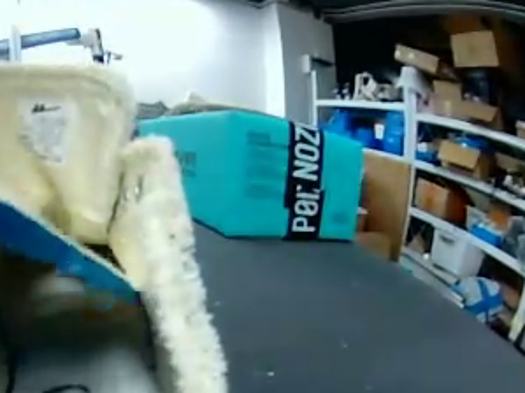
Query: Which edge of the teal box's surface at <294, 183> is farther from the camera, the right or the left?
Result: the right edge
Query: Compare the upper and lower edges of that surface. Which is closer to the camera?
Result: the upper edge
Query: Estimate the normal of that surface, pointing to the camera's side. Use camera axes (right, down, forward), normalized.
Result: x=0.56, y=0.18, z=-0.81
